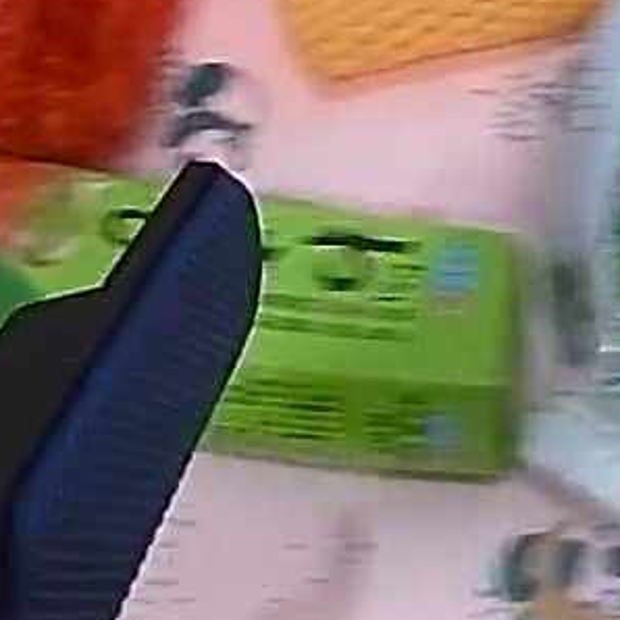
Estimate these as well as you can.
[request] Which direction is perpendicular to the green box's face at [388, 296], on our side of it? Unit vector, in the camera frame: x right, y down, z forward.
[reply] [-0.08, -0.59, -0.80]
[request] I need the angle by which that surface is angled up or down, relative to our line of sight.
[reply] 37 degrees up
